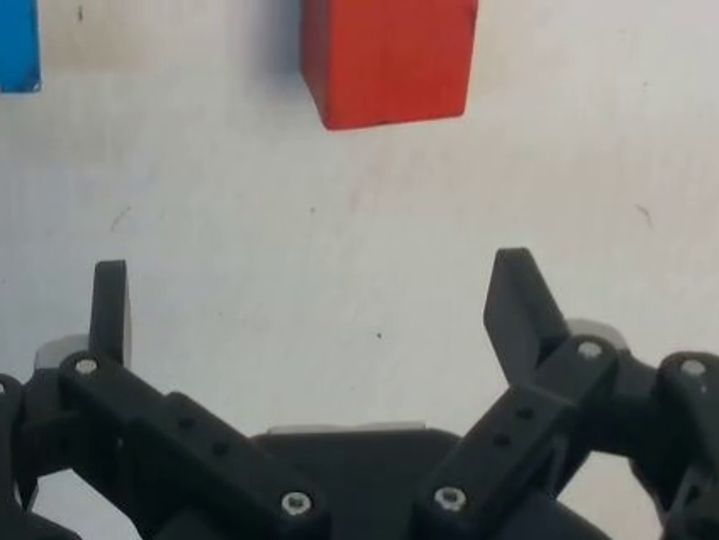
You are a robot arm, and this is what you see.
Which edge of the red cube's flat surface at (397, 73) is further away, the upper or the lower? the lower edge
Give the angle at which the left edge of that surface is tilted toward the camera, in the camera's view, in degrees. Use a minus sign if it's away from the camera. 17
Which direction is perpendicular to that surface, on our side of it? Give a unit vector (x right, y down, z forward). [0.23, 0.56, -0.80]
